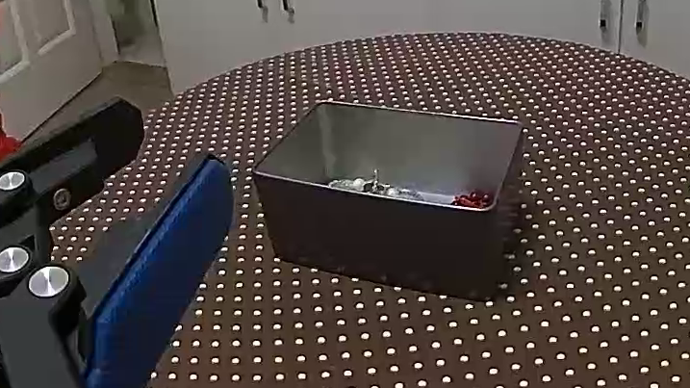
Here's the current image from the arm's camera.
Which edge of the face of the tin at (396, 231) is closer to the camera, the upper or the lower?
upper
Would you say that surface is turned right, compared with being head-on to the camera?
no
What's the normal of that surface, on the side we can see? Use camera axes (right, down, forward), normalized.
x=-0.41, y=0.57, z=-0.72
